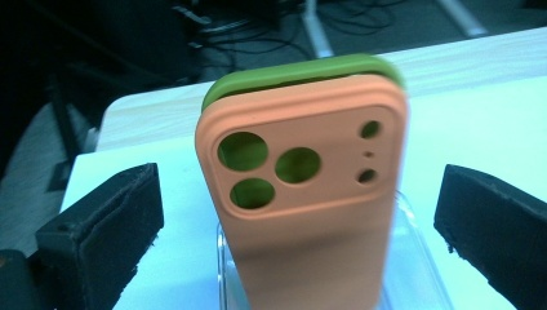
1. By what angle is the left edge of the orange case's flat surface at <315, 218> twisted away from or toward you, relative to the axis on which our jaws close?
8° toward.
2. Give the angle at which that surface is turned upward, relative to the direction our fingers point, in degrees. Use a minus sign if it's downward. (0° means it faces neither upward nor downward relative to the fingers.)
-15
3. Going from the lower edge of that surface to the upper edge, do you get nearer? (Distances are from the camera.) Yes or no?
Yes.
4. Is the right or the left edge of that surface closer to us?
Left.
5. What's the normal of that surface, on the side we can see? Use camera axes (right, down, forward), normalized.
x=0.14, y=0.54, z=-0.83
